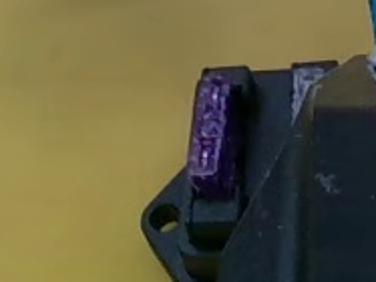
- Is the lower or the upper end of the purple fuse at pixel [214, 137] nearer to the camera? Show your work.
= Ends: lower [213, 200]; upper [215, 75]
Axis, upper to lower (right, down, forward): [-0.02, 0.85, -0.53]
Result: Lower.
